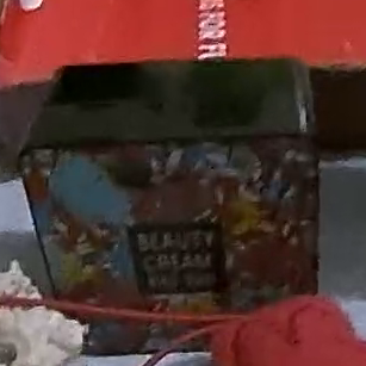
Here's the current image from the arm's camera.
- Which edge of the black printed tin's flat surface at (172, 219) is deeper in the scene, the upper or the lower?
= the lower edge
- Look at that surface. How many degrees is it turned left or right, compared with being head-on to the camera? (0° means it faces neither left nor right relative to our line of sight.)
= 4 deg left
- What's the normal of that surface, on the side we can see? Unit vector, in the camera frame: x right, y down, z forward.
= x=-0.05, y=0.57, z=-0.82
